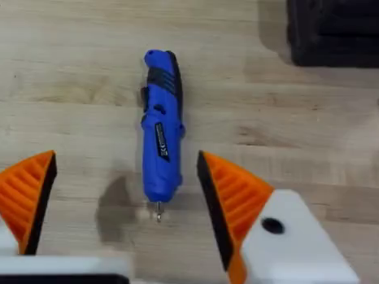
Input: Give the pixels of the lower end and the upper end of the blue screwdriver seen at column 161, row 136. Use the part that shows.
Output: column 160, row 221 and column 162, row 49
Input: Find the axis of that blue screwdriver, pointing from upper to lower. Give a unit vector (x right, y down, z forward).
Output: (0.01, 0.96, -0.27)
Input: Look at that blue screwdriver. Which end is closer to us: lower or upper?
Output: Lower.
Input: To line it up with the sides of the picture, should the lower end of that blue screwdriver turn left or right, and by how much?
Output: Turn it right by 1°.
